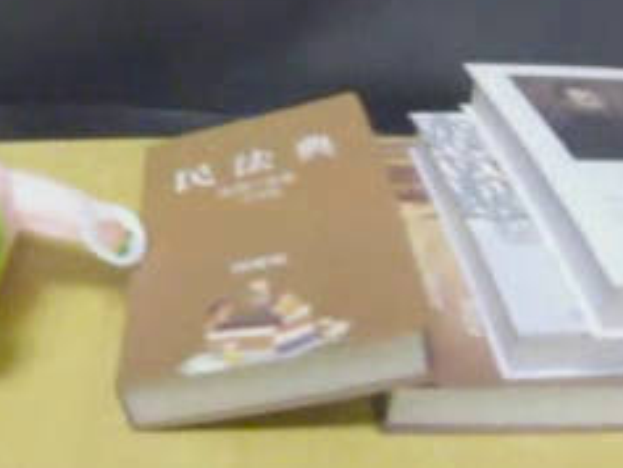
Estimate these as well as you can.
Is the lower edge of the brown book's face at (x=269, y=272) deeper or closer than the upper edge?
closer
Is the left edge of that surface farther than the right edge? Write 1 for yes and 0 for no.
1
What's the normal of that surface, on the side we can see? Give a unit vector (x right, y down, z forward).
[-0.23, -0.78, -0.58]
